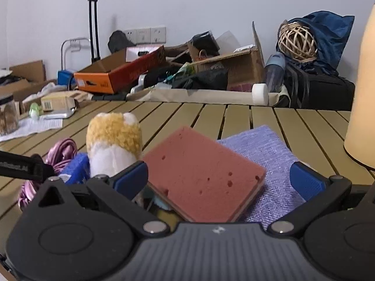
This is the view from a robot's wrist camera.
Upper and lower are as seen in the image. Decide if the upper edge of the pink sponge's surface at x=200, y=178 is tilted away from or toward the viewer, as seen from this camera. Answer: away
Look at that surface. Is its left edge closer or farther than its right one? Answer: farther
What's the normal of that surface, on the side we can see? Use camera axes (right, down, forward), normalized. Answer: x=-0.18, y=-0.65, z=-0.74
